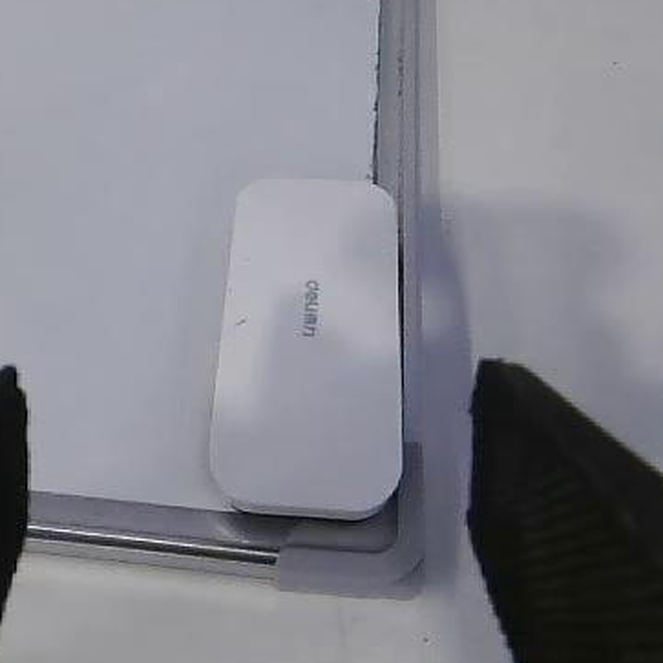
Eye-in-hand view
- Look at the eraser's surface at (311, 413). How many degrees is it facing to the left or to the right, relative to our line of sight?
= 2° to the right
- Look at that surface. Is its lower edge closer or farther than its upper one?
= closer
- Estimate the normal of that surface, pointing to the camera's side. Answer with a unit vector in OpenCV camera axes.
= (0.06, -0.41, -0.91)
